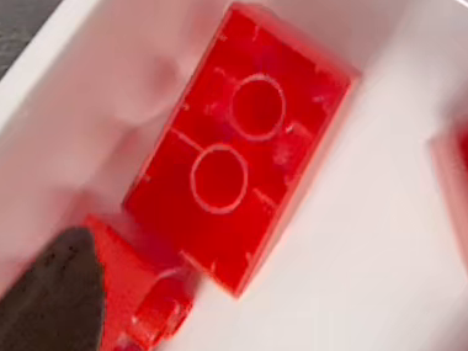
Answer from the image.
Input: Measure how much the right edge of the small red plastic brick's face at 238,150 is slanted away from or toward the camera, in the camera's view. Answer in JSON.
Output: {"direction": "toward", "degrees": 10}
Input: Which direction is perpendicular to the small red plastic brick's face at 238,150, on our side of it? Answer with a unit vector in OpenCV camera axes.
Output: [-0.18, -0.02, -0.98]
